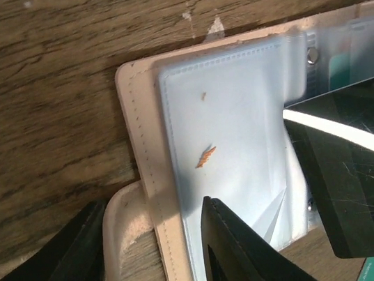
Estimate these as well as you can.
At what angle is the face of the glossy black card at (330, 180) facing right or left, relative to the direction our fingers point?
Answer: 41° left
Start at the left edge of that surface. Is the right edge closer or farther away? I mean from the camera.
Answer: closer
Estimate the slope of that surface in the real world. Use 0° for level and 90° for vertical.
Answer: 64°
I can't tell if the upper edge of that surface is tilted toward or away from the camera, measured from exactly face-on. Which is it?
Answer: toward the camera
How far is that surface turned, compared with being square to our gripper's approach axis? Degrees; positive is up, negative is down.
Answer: -15
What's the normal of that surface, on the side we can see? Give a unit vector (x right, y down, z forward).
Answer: x=-0.56, y=0.56, z=-0.61
